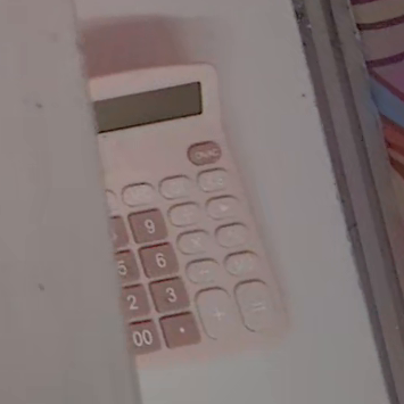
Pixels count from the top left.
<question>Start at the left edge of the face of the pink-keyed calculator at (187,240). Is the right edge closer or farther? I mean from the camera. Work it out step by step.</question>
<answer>Normal (right, down, forward): (0.58, -0.08, -0.81)
Result: Farther.</answer>
